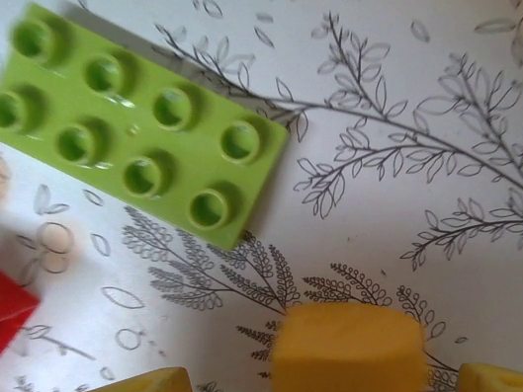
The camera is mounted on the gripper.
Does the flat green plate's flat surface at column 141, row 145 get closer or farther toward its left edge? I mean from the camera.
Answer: farther
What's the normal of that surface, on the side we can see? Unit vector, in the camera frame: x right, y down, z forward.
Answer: [-0.16, -0.01, -0.99]
